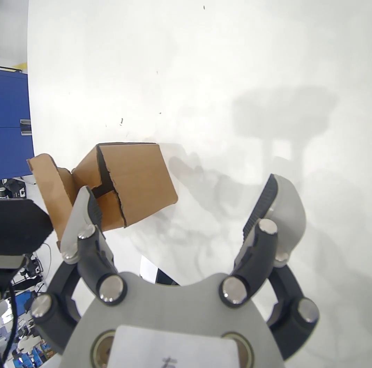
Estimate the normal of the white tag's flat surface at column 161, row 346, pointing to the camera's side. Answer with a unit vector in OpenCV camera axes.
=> [0.06, -0.72, -0.69]
